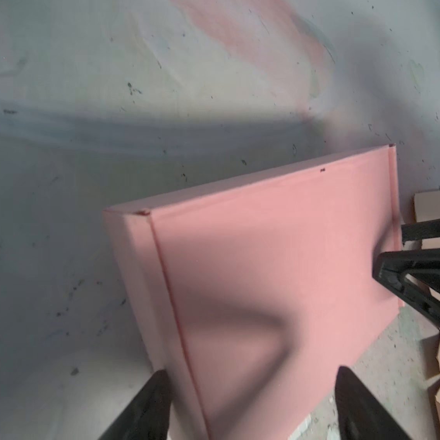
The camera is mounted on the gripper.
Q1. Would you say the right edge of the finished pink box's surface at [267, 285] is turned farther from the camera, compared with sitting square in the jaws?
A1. yep

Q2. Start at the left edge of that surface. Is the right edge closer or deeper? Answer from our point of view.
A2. deeper

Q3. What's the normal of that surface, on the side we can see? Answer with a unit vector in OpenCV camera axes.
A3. x=0.53, y=0.01, z=-0.85

